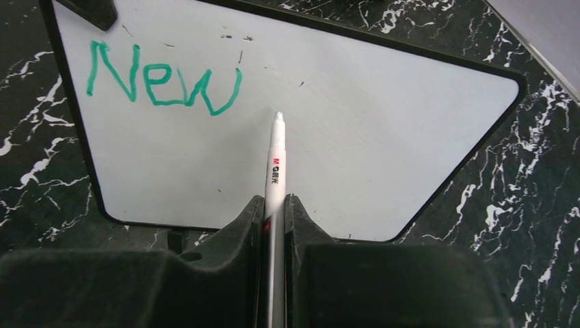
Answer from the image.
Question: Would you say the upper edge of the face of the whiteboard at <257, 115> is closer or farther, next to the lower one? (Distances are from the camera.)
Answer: closer

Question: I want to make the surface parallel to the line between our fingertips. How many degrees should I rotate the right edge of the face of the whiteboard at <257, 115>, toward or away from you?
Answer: turn it 3° toward me

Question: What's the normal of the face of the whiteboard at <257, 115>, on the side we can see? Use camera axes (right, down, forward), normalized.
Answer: (0.07, 0.69, -0.72)

